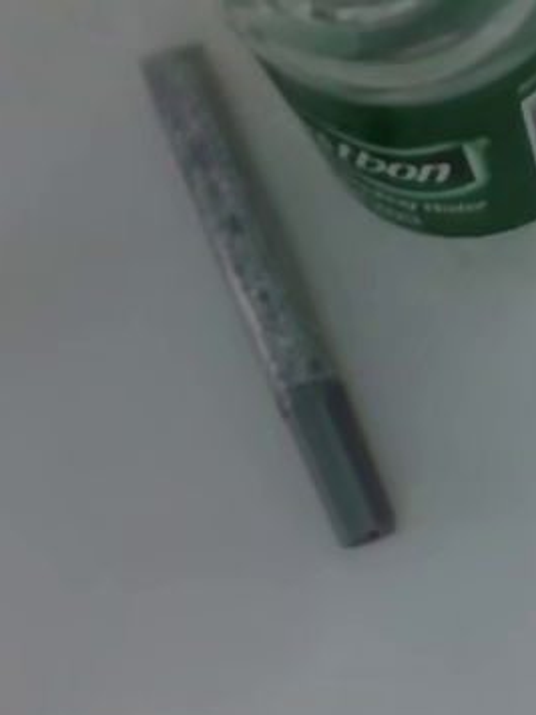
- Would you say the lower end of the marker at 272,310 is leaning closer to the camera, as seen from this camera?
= Yep
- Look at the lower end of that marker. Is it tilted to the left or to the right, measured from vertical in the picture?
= Right
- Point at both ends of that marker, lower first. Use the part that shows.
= 369,542 and 164,52
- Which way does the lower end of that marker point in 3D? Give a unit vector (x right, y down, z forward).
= x=0.34, y=0.88, z=-0.34
